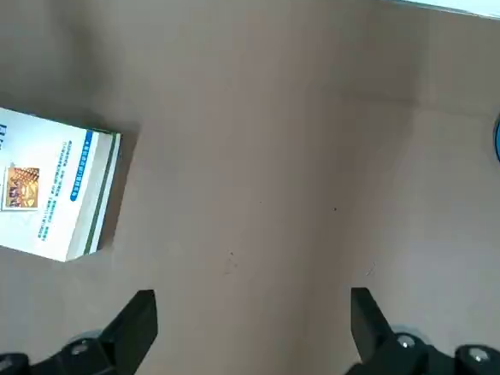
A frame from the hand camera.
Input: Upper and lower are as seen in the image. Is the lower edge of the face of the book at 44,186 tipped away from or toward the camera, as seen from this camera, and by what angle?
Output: 1° away from the camera.
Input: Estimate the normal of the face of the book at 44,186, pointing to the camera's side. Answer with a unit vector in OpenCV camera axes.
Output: (-0.05, 0.02, -1.00)
